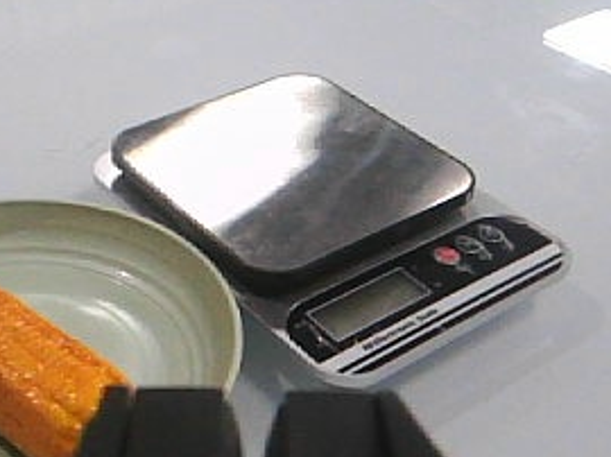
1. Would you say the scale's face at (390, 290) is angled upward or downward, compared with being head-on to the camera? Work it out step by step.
Normal (right, down, forward): (0.12, -0.76, -0.64)
Result: Up.
